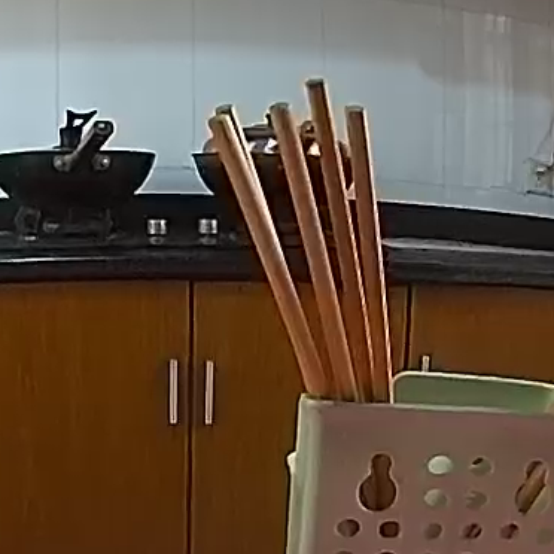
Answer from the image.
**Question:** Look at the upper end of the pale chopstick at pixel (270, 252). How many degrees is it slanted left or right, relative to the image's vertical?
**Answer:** 20 degrees left.

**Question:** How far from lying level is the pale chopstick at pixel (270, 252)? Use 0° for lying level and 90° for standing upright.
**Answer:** 62 degrees.

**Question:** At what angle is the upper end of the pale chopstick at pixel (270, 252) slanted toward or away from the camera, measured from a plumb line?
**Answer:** 20 degrees toward.

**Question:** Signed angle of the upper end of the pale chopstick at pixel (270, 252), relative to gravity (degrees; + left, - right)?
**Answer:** 21

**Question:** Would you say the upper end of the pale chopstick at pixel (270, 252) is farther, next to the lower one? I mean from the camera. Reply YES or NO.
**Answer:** NO

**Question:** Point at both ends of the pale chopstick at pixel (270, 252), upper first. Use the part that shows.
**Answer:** (216, 109) and (321, 398)

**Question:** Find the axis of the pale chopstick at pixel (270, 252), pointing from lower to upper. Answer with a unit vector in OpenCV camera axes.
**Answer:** (-0.30, -0.88, -0.38)

